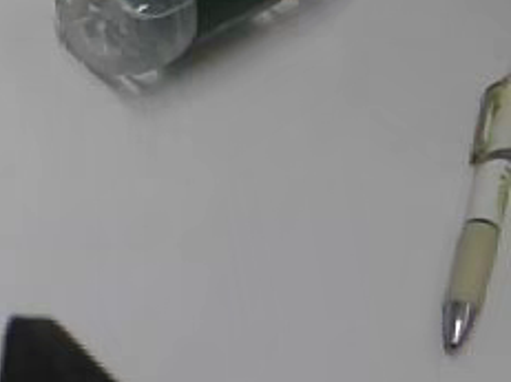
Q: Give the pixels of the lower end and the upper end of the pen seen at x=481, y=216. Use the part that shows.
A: x=458, y=354 and x=504, y=77
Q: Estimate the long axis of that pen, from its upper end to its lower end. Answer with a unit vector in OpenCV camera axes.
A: x=-0.23, y=0.72, z=-0.65
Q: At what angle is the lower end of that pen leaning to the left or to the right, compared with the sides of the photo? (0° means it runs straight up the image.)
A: 10° to the left
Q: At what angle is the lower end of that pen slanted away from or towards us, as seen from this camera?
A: 42° towards us
